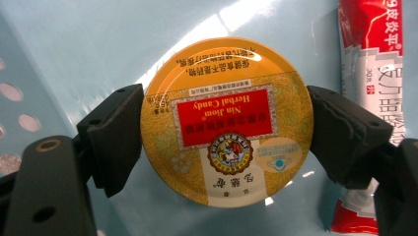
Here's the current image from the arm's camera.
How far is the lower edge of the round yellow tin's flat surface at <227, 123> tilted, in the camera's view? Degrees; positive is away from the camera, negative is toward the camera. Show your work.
Normal (right, down, forward): (0.02, 0.08, -1.00)
Result: 6
